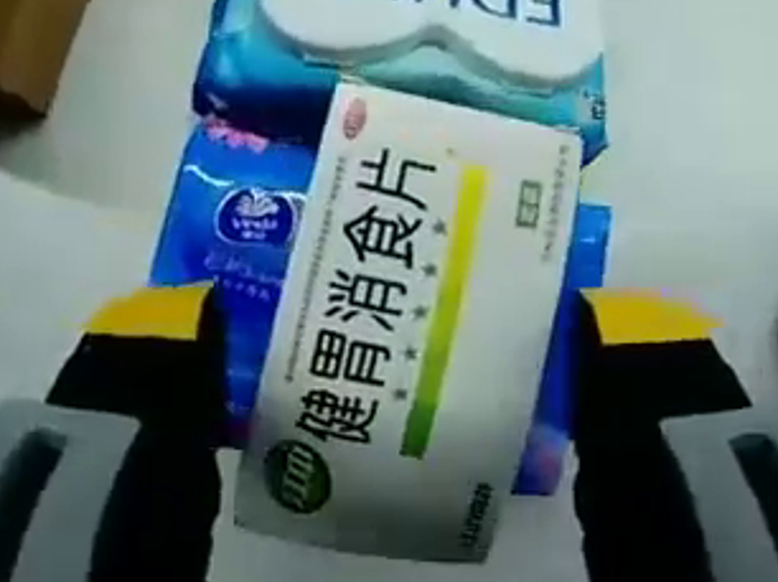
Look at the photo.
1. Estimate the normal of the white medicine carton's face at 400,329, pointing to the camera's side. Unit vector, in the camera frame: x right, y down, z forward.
[0.06, 0.05, -1.00]
